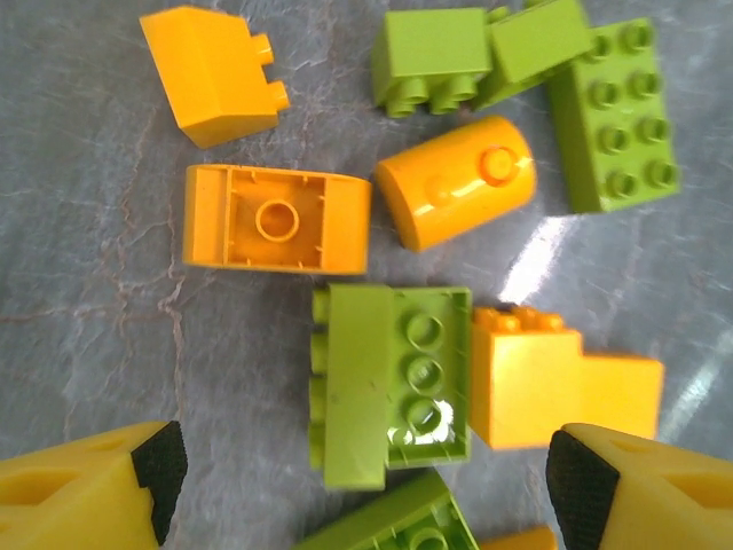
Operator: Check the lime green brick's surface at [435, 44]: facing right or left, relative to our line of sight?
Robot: right
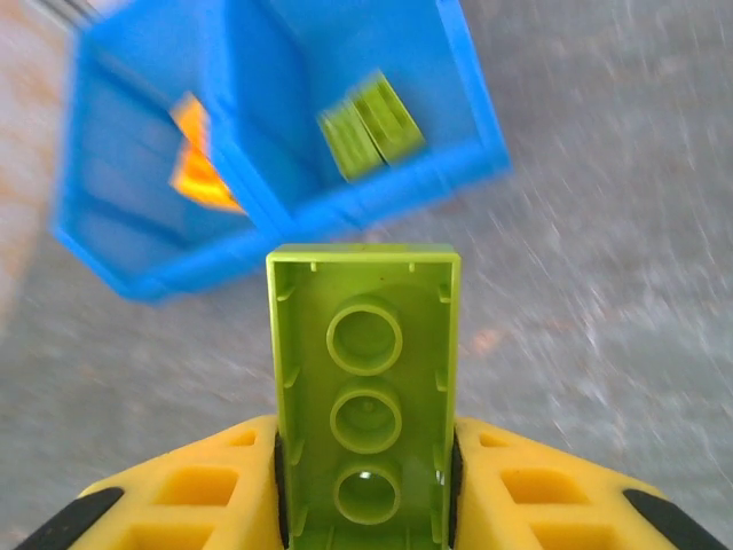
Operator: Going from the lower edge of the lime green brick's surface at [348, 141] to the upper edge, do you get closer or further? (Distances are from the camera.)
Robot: further
